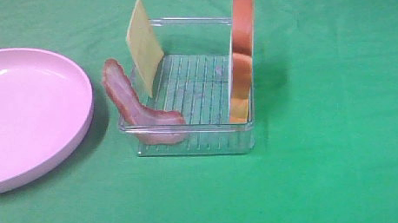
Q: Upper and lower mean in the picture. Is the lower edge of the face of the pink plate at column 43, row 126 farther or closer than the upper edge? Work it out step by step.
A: Normal (right, down, forward): x=-0.10, y=-0.70, z=-0.70
Result: closer
